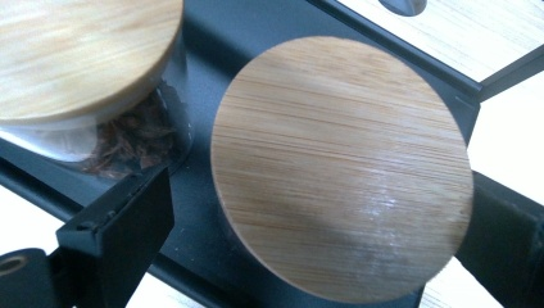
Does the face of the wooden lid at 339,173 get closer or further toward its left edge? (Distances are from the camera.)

closer

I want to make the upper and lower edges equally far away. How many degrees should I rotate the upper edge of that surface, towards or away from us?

turn it 15° towards us

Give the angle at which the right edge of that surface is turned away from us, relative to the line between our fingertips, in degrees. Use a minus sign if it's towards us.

10

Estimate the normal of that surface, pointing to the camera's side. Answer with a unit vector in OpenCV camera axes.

x=0.18, y=-0.30, z=-0.94

